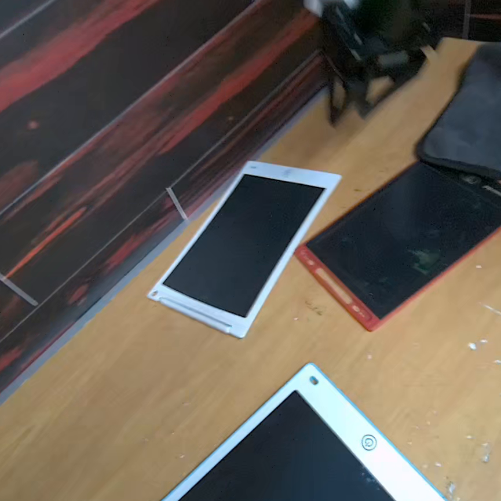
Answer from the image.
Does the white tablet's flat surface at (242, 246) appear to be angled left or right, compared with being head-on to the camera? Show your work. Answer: Normal (right, down, forward): (-0.30, -0.66, -0.69)
Result: left
